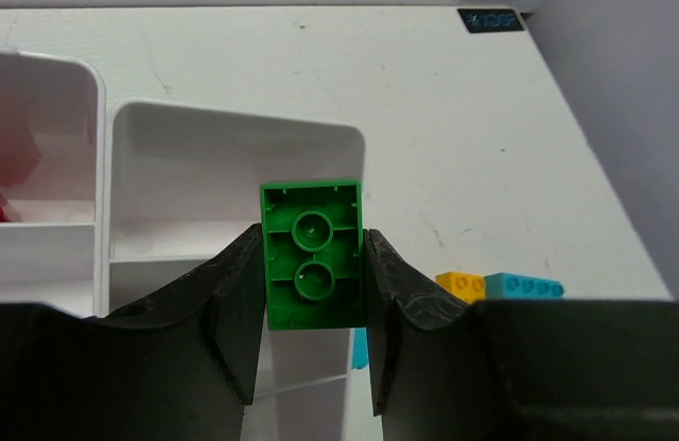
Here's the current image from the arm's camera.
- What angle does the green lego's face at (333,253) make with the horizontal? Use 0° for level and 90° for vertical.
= 31 degrees.
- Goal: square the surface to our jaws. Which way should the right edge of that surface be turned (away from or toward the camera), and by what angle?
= 0 degrees.
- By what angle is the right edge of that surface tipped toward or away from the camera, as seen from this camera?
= 1 degree toward the camera.
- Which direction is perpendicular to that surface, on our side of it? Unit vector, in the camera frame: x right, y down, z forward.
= (0.00, -0.02, -1.00)
